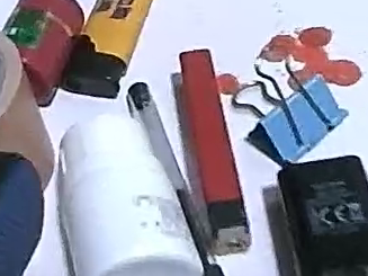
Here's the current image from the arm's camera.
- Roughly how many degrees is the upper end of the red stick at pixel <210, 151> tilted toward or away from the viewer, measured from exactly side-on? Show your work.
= Ends: upper <187, 50>; lower <234, 252>
Axis, lower to upper (right, down, forward): x=-0.14, y=-0.76, z=0.64
Result: 39° away
